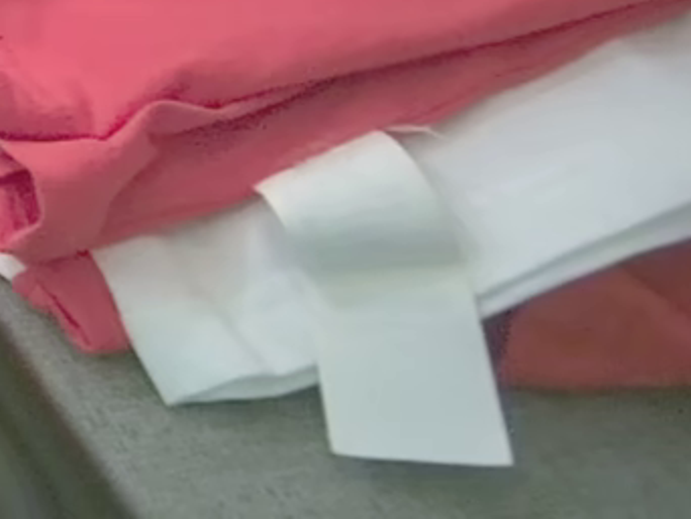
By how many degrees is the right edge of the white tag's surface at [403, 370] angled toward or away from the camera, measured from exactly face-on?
toward by 1°
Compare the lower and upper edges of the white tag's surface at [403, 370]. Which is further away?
upper
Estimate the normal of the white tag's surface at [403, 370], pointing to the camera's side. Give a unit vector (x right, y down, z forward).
x=-0.05, y=-0.28, z=-0.96
